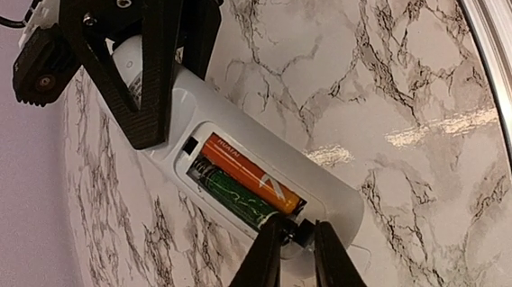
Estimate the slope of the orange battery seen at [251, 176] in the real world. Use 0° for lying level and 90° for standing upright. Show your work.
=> Ends: left [205, 142]; right [298, 208]
Axis, right to left (right, down, forward): x=-0.80, y=-0.56, z=0.22
Up: x=-0.55, y=-0.01, z=-0.83
Result: 15 deg
